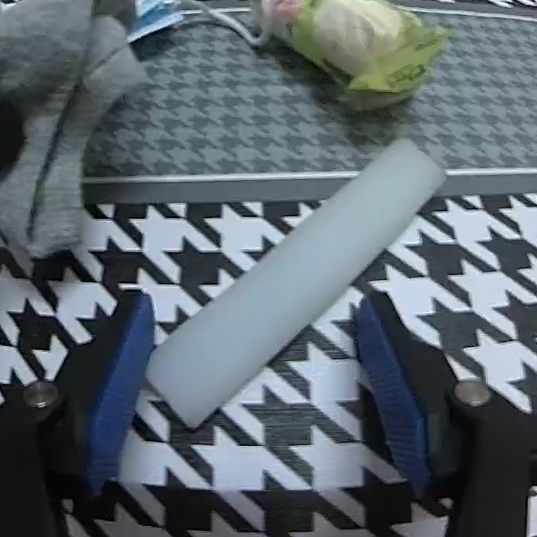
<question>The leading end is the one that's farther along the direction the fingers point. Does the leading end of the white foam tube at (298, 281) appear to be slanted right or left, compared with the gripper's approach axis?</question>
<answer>right</answer>
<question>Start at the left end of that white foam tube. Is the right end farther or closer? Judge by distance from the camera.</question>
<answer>farther</answer>
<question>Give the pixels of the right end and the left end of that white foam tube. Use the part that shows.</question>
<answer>(426, 154) and (164, 399)</answer>
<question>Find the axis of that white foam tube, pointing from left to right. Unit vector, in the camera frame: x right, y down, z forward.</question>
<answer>x=0.71, y=-0.63, z=0.32</answer>
